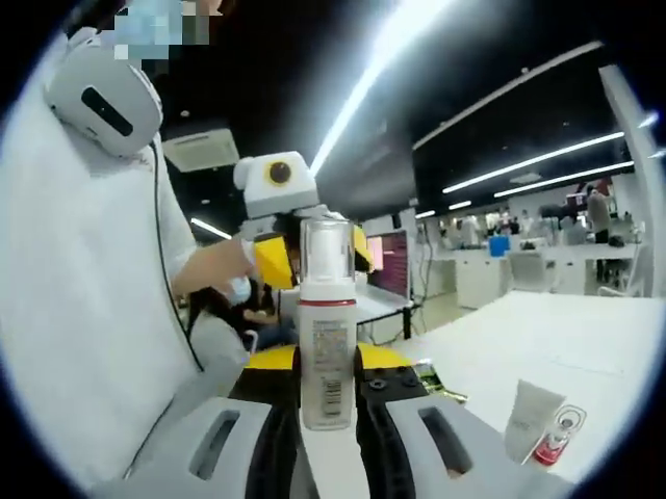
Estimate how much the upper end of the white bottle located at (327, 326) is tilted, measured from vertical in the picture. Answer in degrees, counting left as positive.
0
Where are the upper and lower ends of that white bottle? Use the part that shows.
(327, 219) and (327, 430)
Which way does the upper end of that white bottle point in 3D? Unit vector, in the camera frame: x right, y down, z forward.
x=0.00, y=-1.00, z=0.09
